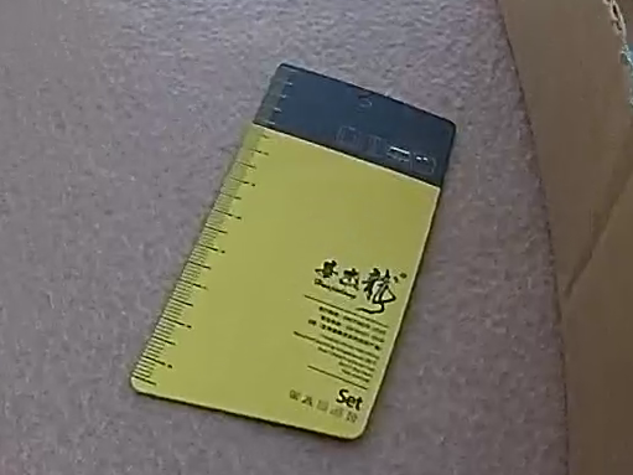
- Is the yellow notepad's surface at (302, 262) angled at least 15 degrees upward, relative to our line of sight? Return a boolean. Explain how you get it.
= Normal (right, down, forward): (0.07, -0.54, -0.84)
Result: True
